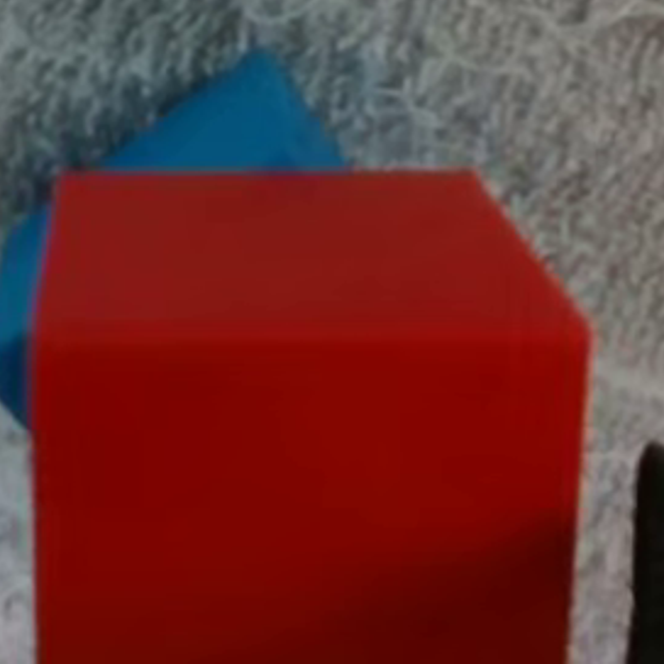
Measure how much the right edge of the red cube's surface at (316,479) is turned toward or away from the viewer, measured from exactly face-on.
8° away from the viewer.
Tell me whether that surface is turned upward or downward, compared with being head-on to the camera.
Downward.
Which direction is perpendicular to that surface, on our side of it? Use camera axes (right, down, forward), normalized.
[0.14, 0.41, -0.90]
